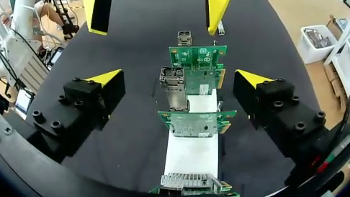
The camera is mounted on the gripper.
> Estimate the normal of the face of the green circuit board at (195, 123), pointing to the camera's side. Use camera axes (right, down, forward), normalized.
[-0.10, 0.91, -0.41]
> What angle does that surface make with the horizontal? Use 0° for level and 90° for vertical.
89°.
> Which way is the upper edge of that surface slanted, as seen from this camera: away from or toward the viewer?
Toward.
